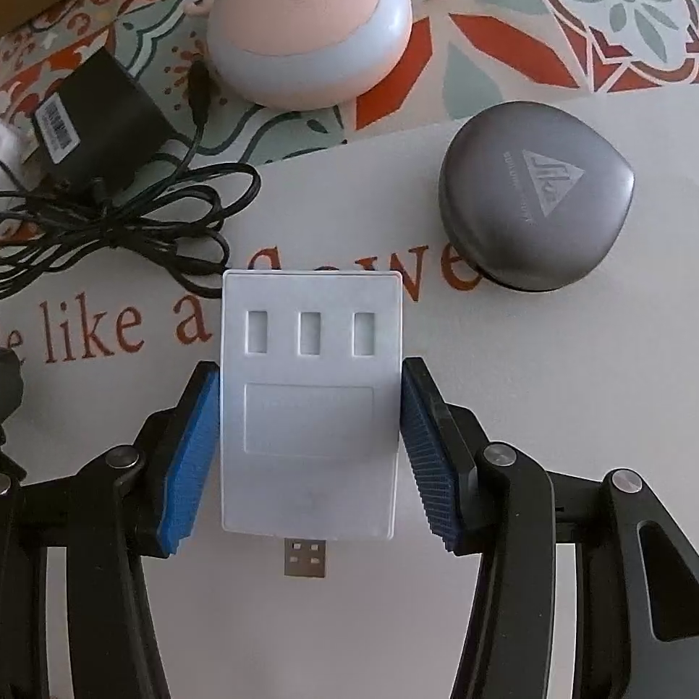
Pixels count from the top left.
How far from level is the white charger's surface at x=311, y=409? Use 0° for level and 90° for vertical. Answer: 8 degrees
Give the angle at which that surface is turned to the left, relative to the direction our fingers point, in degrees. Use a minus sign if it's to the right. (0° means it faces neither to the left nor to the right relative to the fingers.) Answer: 5
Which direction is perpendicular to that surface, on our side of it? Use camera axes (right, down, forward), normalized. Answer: [0.01, 0.02, -1.00]
